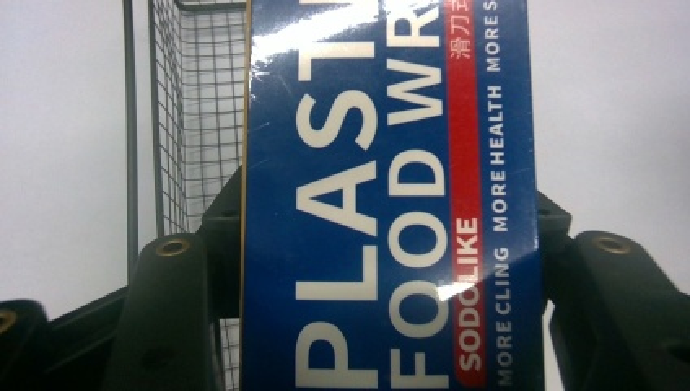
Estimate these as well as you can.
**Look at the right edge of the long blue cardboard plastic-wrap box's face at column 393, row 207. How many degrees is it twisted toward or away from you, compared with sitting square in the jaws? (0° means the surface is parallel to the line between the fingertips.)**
toward by 2 deg

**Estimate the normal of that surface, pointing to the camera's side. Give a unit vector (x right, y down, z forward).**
[-0.03, -0.12, -0.99]

